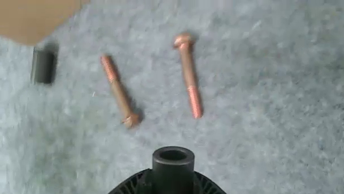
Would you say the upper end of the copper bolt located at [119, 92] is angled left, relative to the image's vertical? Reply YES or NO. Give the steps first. Ends: upper [103, 55]; lower [133, 126]
Result: YES
